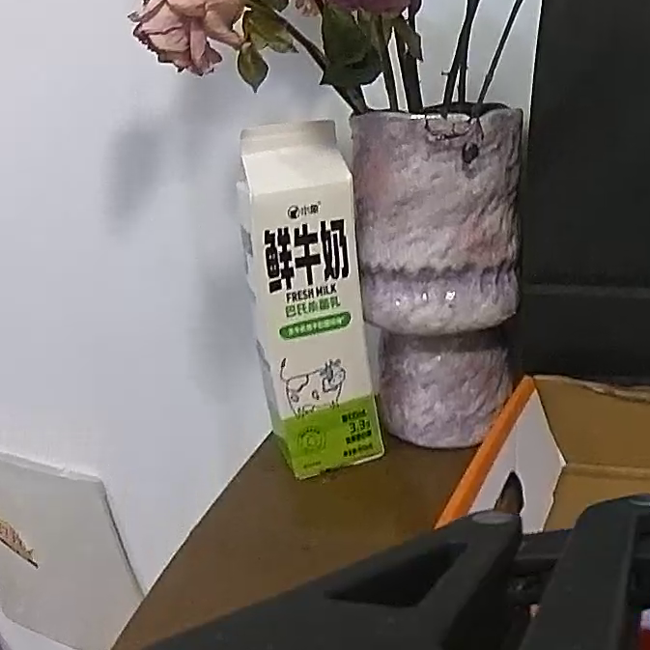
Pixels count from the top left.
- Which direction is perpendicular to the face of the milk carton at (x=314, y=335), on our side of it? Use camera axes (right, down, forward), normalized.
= (0.25, 0.27, -0.93)
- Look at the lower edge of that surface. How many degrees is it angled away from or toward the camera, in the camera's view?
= 17° away
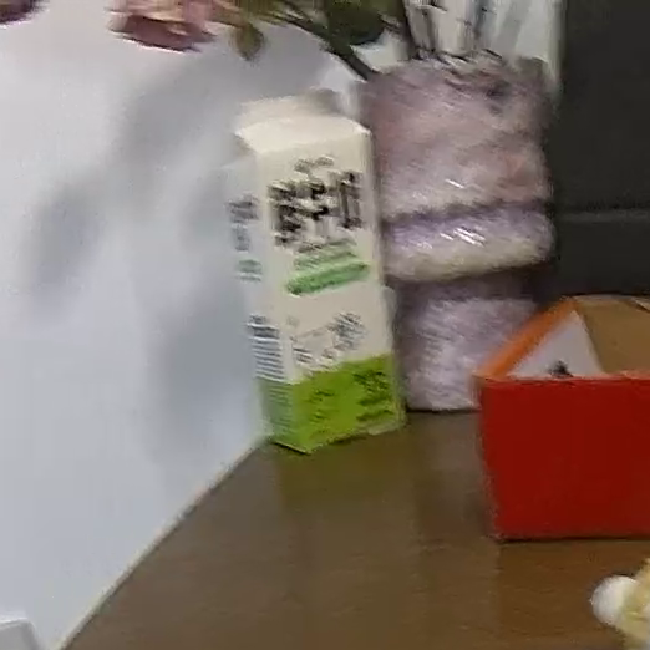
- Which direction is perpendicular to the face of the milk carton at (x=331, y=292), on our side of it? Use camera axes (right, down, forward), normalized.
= (0.35, 0.04, -0.94)
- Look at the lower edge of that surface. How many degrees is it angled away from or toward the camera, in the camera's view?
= 1° away
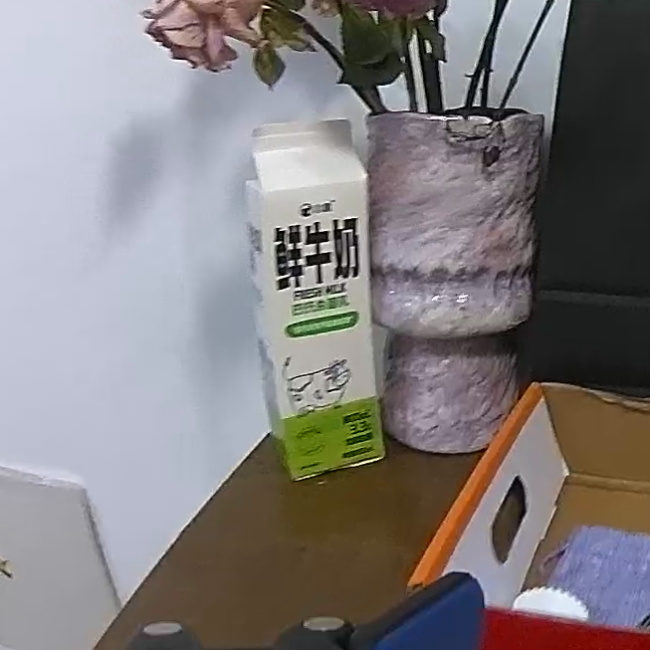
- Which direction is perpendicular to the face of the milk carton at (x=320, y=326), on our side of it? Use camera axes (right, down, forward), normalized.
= (0.25, 0.26, -0.93)
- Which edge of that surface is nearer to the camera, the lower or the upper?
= upper
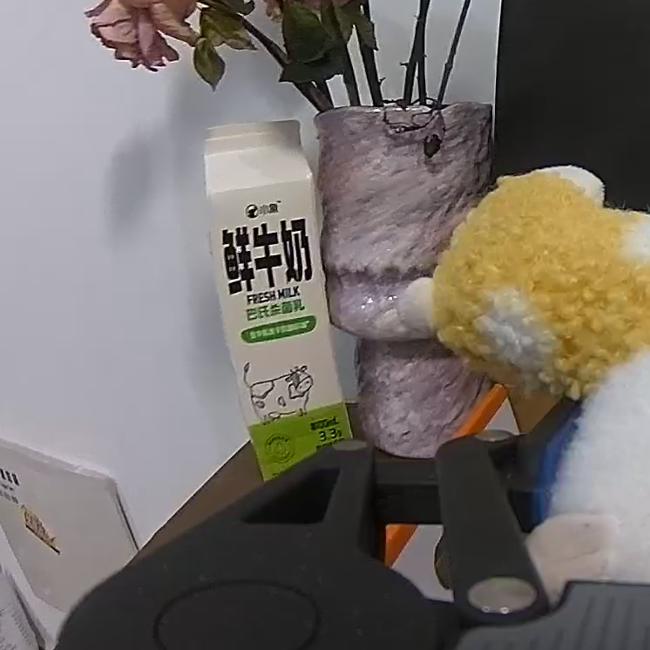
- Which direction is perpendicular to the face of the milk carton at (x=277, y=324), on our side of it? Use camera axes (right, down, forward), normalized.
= (0.20, 0.24, -0.95)
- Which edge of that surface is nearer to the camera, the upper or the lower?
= upper
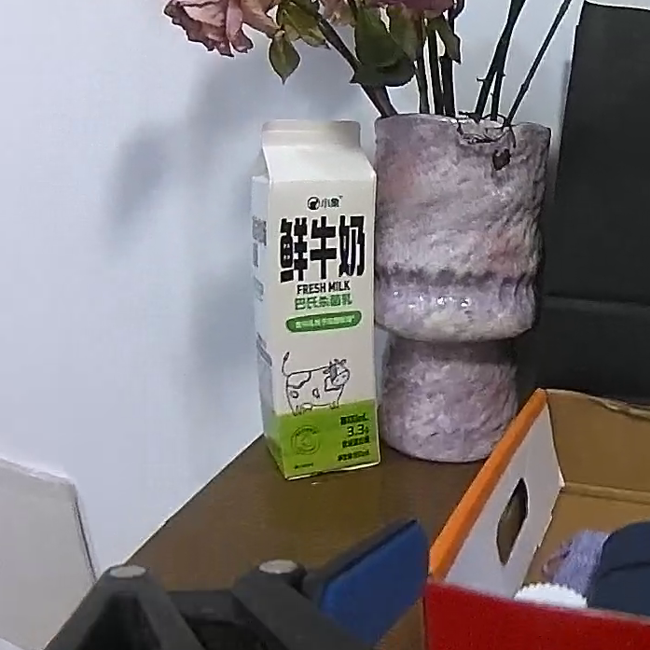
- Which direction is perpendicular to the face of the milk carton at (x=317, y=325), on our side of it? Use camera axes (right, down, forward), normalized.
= (0.25, 0.22, -0.94)
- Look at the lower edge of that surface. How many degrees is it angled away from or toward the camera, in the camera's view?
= 13° away
